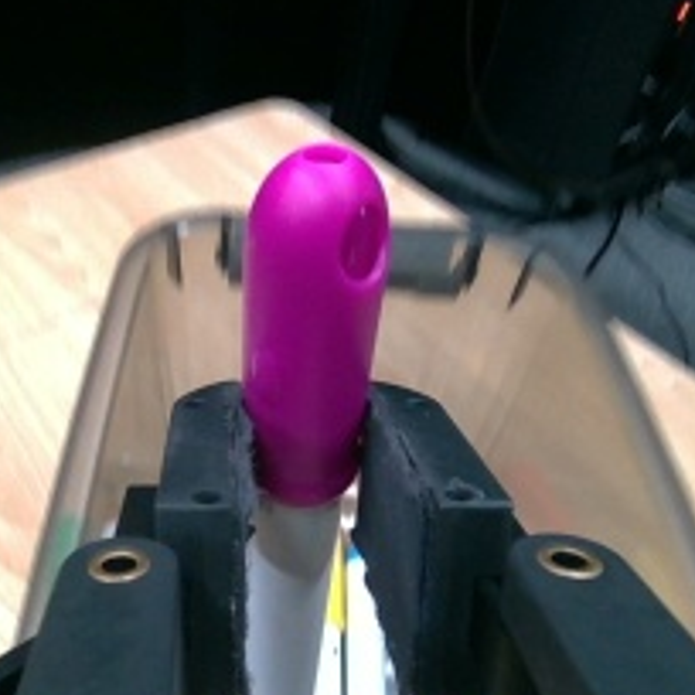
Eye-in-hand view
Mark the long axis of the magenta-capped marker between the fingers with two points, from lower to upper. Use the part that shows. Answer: (298, 503) and (329, 144)
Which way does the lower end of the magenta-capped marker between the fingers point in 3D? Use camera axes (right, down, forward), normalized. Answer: (-0.10, 0.86, 0.50)
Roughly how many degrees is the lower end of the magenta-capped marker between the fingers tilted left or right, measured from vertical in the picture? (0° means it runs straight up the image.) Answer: left by 5°
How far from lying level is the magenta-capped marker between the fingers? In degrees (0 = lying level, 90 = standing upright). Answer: 76°
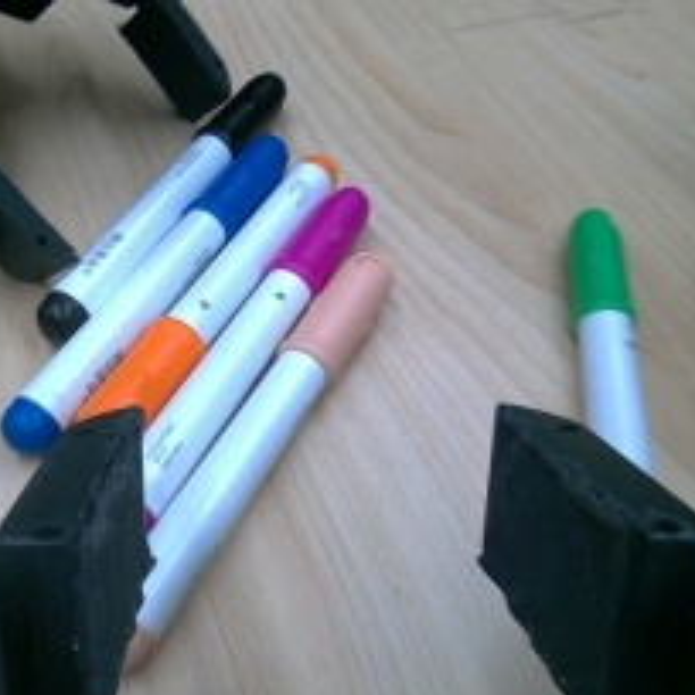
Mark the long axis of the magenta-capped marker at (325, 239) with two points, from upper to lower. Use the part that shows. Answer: (362, 191) and (290, 286)
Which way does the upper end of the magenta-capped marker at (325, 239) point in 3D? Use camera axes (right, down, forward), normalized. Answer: (0.41, -0.65, 0.64)
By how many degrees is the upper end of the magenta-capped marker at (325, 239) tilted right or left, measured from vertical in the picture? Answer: right by 37°
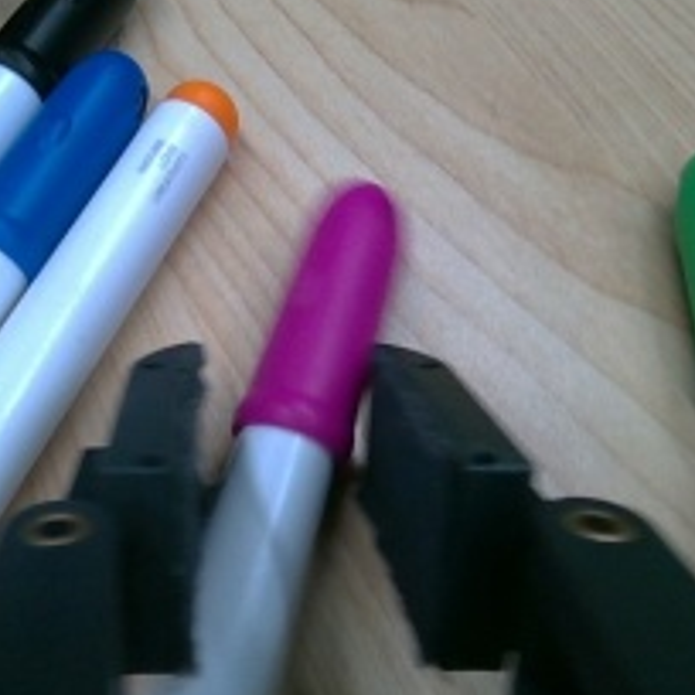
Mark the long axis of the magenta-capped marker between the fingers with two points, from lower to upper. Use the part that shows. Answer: (288, 444) and (370, 183)
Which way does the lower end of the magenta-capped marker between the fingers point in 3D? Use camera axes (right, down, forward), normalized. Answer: (-0.23, 0.80, -0.56)
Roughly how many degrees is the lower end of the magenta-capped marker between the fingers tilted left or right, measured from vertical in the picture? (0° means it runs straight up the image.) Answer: left by 18°
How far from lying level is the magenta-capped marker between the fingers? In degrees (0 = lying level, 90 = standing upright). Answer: 4°
